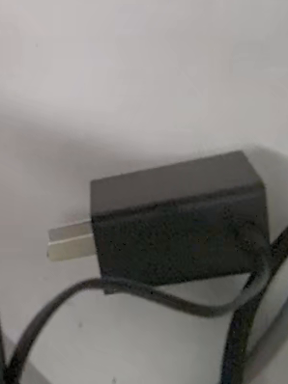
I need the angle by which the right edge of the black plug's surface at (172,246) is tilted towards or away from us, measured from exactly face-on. 7° away
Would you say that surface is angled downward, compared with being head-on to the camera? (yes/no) Yes
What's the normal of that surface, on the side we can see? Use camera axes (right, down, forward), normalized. [0.08, 0.46, -0.88]
